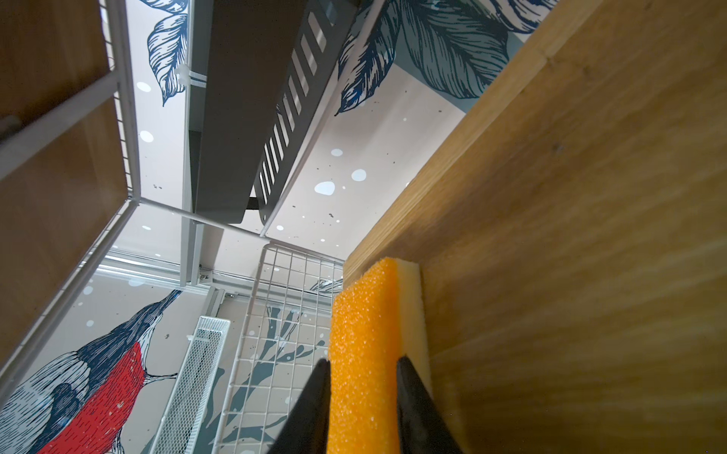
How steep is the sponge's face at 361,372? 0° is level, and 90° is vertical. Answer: 3 degrees
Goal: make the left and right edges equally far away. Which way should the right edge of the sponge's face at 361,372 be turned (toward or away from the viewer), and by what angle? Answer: Turn it away from the viewer by 60 degrees
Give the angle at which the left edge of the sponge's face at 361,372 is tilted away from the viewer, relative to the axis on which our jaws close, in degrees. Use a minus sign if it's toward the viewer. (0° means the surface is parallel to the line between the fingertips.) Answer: 59
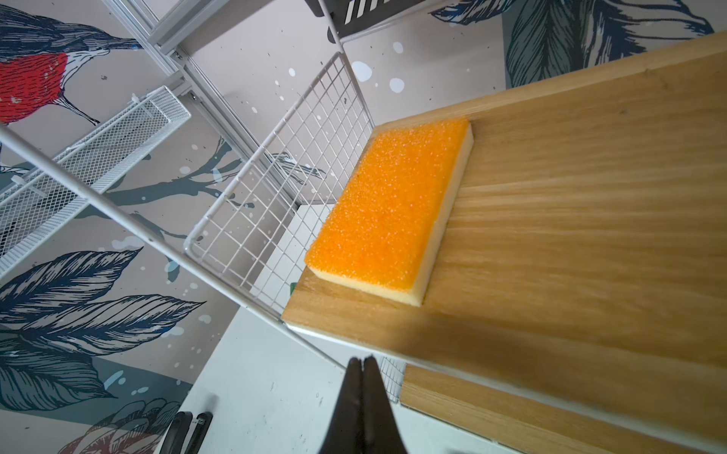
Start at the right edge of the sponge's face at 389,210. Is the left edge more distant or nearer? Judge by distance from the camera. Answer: More distant
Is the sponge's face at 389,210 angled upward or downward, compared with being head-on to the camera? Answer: Upward
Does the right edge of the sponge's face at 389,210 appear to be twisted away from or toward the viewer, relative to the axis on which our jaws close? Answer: Toward the viewer
